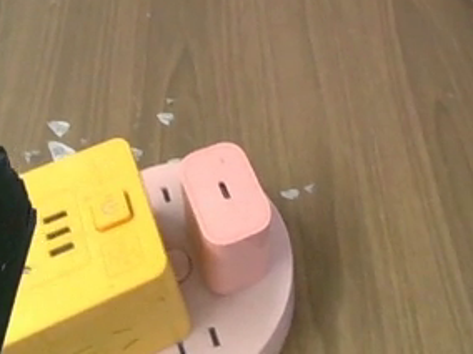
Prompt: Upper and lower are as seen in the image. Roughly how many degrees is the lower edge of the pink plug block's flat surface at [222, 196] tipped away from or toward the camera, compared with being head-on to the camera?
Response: toward the camera by 31°

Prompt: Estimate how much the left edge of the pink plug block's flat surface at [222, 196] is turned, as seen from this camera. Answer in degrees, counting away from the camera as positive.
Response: 4

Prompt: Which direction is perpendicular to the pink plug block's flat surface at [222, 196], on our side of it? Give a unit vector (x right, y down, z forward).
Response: [-0.05, -0.53, -0.85]

